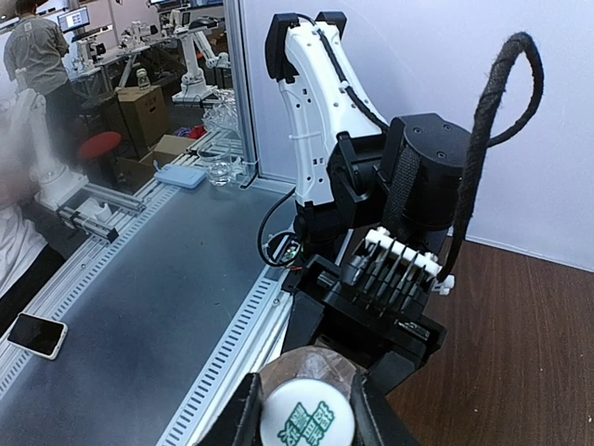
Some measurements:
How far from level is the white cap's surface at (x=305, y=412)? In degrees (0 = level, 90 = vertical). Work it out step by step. Normal (right, down, forward): x=-0.06, y=-0.44, z=-0.89
Up: x=-0.04, y=-0.73, z=-0.69
Result: 20 degrees
